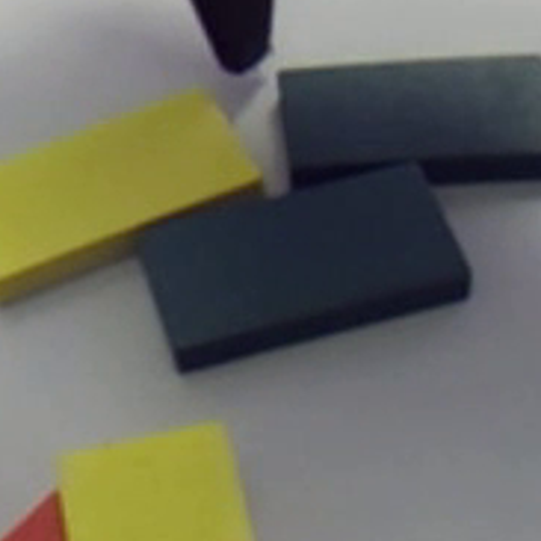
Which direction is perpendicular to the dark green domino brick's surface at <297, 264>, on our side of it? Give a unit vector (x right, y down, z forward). (-0.04, -0.62, -0.78)
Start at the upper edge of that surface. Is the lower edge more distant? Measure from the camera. no
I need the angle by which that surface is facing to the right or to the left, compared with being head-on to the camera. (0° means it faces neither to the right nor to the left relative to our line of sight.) 2 degrees to the left
